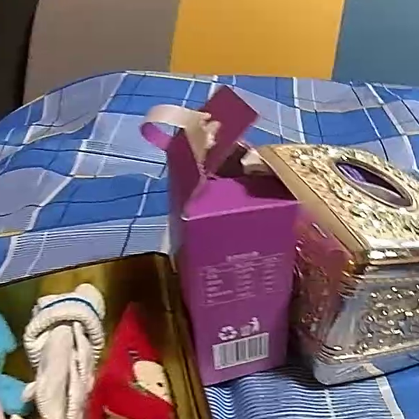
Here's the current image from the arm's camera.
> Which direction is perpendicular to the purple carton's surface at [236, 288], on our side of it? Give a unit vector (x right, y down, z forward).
x=0.22, y=0.40, z=-0.89
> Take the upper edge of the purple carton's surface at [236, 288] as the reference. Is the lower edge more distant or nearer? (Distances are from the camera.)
More distant
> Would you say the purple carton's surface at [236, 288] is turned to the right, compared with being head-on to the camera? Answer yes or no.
Yes
